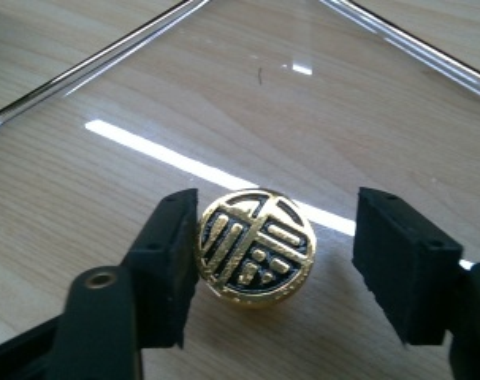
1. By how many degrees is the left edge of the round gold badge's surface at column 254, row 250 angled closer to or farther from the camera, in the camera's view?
2 deg farther
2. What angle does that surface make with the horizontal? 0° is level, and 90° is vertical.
3 deg
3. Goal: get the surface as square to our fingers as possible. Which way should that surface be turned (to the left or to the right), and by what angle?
turn it 4 deg right
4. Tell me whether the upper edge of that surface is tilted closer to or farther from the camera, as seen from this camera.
farther
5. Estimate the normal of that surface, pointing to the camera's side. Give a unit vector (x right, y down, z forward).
x=-0.07, y=-0.42, z=-0.91
